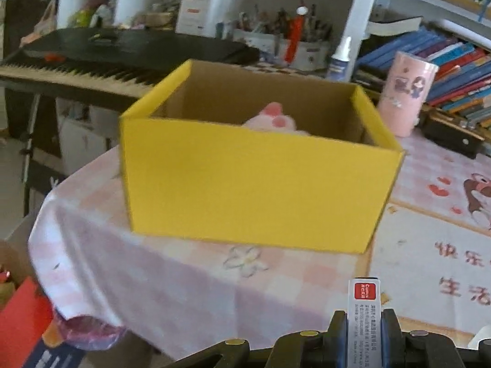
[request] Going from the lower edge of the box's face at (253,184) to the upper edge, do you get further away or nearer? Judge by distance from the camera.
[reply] Nearer
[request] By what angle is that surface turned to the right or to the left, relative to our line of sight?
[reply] 7 degrees left
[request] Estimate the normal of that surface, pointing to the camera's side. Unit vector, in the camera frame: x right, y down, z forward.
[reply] [-0.12, 0.54, -0.83]
